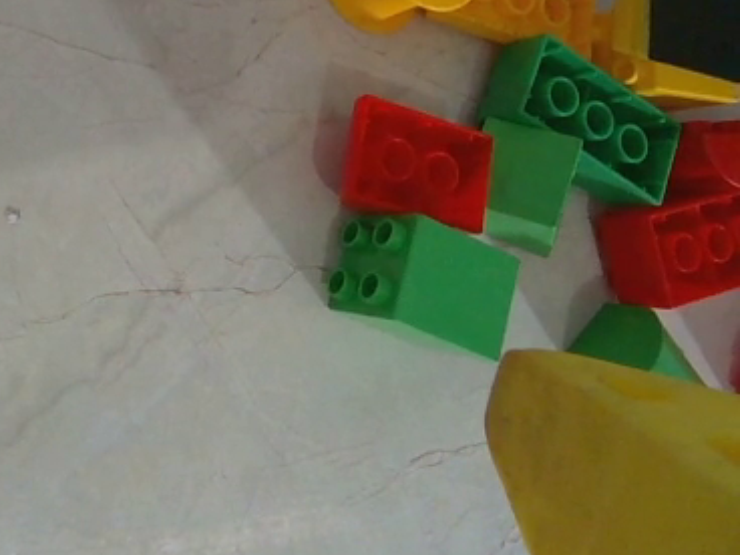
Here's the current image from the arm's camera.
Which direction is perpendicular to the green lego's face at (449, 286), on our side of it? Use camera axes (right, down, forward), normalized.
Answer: x=0.58, y=0.03, z=-0.81
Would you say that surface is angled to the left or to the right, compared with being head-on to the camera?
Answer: Right
